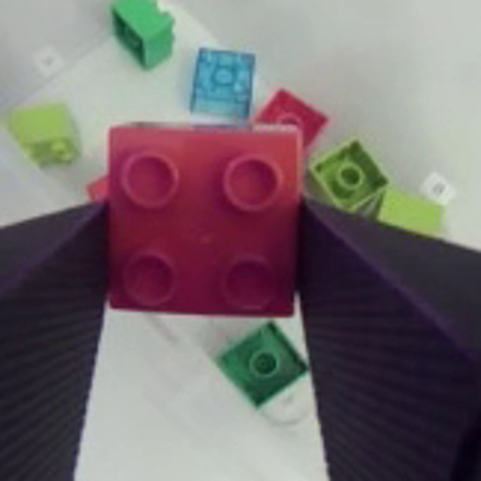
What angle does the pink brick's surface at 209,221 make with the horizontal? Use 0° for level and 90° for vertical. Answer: 28 degrees.
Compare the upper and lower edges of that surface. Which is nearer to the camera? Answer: The upper edge.
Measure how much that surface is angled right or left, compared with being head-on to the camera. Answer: Left by 3 degrees.
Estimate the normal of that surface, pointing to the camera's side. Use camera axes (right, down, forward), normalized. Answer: [-0.01, 0.21, -0.98]
